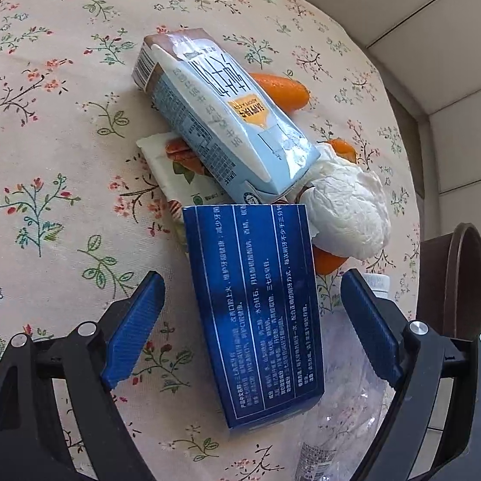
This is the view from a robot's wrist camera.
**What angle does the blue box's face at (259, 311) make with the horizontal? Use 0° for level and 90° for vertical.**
6°

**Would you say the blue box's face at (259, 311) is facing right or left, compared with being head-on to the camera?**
right

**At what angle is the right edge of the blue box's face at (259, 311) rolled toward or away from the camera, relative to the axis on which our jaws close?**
away by 25°

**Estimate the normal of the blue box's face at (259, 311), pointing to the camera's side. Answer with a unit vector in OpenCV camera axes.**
(0.38, -0.04, -0.92)

